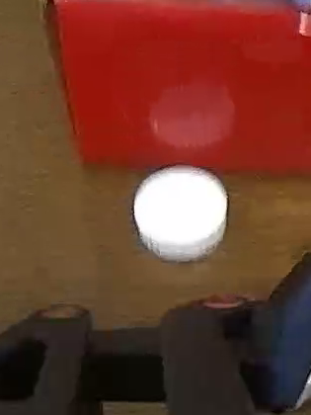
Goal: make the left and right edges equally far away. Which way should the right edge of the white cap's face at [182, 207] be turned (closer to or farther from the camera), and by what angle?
turn it 6° farther from the camera
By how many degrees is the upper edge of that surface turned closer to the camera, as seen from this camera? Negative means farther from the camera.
-37
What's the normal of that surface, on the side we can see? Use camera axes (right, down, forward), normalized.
(-0.10, -0.60, -0.79)
